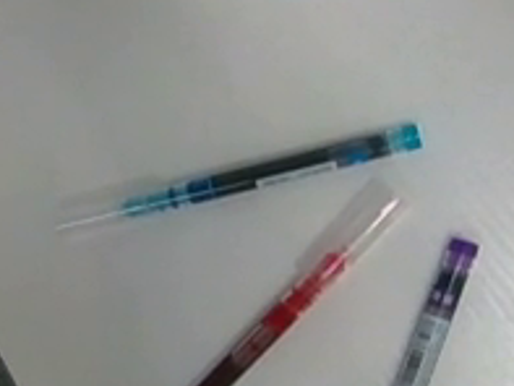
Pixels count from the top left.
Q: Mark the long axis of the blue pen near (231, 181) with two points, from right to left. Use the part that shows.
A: (422, 137) and (57, 221)
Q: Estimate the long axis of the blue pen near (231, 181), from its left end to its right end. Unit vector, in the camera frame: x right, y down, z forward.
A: [0.96, -0.22, -0.19]
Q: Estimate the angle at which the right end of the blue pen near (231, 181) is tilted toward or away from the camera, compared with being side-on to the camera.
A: toward by 13 degrees
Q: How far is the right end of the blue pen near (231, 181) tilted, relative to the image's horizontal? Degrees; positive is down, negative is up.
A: -13
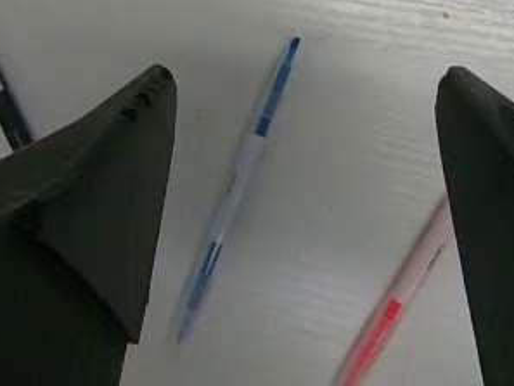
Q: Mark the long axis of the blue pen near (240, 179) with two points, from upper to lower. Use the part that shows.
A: (297, 36) and (176, 341)
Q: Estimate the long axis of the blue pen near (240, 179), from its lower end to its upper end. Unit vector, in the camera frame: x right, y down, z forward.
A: [0.36, -0.90, -0.25]
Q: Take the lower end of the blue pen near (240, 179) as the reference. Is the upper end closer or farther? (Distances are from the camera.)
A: closer
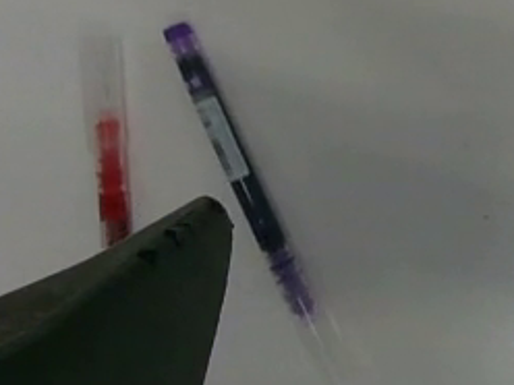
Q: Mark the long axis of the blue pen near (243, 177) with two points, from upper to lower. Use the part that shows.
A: (174, 24) and (312, 327)
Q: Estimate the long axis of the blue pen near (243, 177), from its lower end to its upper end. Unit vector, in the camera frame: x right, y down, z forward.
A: [-0.41, -0.91, -0.07]
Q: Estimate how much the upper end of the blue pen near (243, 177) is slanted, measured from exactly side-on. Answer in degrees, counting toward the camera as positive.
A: 3
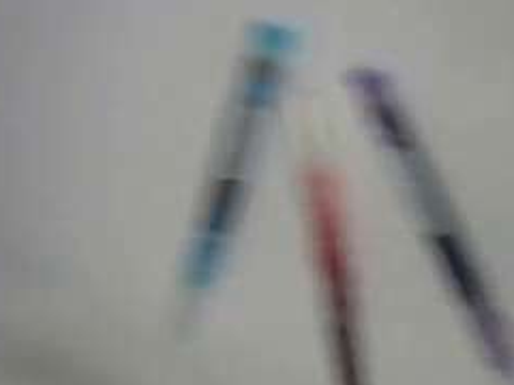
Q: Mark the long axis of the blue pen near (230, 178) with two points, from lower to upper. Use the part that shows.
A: (184, 328) and (278, 25)
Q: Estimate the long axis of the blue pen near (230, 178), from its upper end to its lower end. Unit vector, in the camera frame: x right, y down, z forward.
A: [-0.29, 0.83, 0.47]
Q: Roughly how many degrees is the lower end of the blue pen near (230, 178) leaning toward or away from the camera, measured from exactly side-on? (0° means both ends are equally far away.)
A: away by 29 degrees
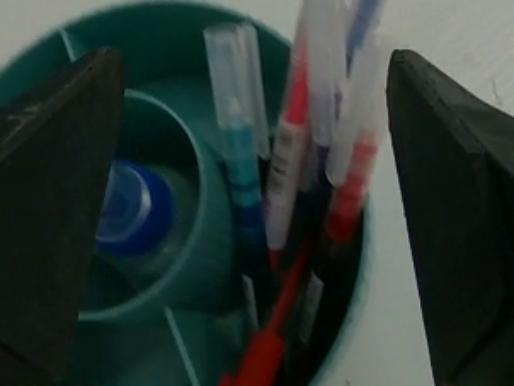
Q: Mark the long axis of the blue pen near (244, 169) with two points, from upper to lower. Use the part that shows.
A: (229, 24) and (261, 328)
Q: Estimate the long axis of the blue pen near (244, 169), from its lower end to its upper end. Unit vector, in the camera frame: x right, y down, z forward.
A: [-0.09, -0.85, -0.51]
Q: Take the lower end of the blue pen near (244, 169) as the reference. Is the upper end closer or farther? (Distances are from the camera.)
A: closer
